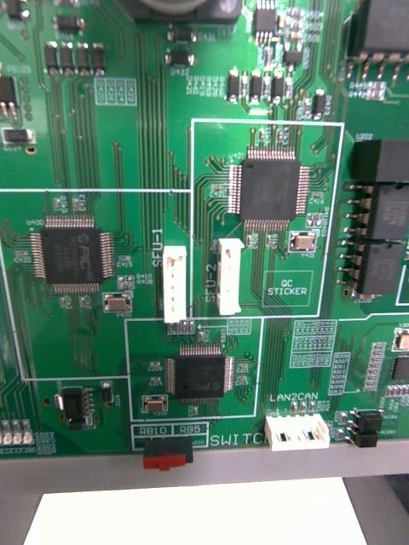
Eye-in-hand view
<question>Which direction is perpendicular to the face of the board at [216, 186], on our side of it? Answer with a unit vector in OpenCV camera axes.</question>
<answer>x=0.08, y=0.31, z=-0.95</answer>
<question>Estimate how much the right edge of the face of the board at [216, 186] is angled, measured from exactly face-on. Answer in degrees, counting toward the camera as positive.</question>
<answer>-7</answer>
